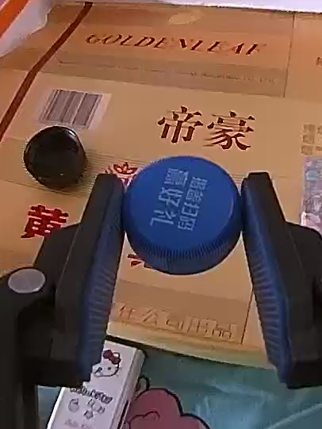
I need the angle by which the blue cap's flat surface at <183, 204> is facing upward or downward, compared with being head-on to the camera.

27° up

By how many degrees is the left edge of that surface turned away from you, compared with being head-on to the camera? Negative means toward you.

2

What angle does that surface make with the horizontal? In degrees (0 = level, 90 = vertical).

7°

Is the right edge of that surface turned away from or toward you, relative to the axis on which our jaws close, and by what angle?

2° toward

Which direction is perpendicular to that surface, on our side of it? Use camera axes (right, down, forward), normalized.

[-0.07, -0.44, -0.90]

